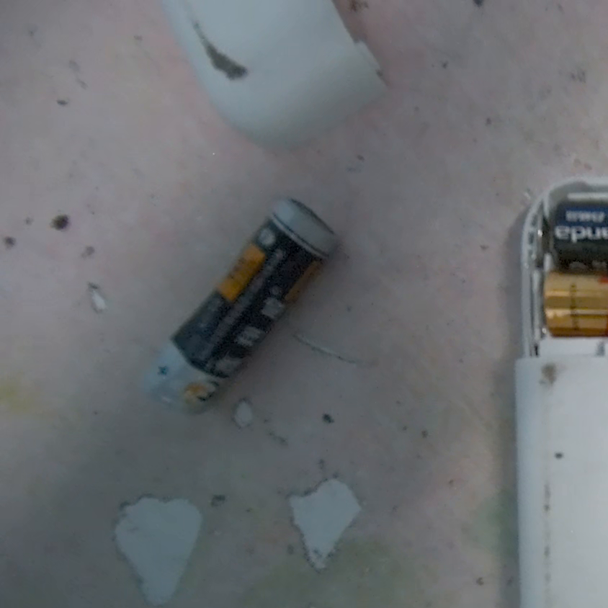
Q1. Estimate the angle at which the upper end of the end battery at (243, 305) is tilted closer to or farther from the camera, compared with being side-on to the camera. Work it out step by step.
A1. Ends: upper (313, 211); lower (169, 405)
Axis, lower to upper (right, down, forward): (0.56, -0.78, -0.29)
Result: 20 degrees closer

